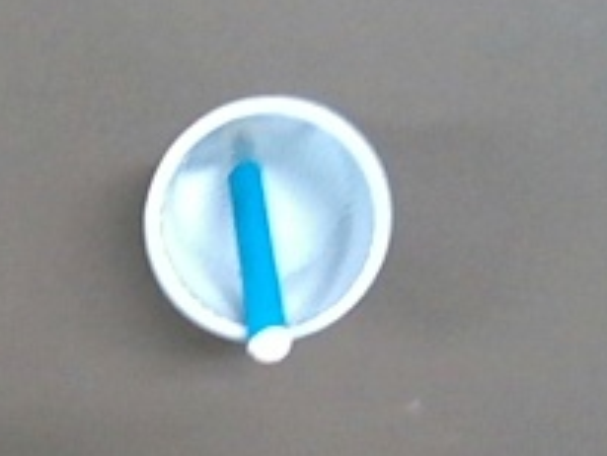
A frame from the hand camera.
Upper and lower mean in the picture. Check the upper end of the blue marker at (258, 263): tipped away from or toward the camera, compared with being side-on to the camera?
away from the camera
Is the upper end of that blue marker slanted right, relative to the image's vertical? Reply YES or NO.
NO
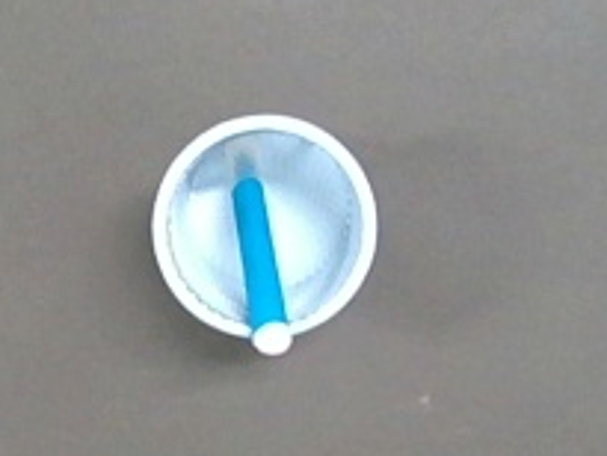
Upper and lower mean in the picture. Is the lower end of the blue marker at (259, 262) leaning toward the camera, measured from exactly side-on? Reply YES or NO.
YES
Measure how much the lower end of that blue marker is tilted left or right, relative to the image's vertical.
right by 9 degrees
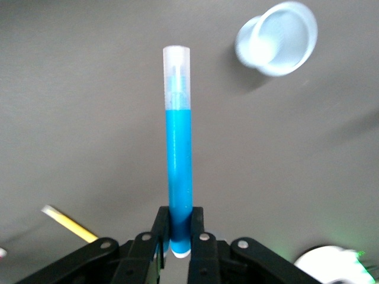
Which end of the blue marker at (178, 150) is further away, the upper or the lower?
the lower end
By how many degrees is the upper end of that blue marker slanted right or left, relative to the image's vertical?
left by 2 degrees
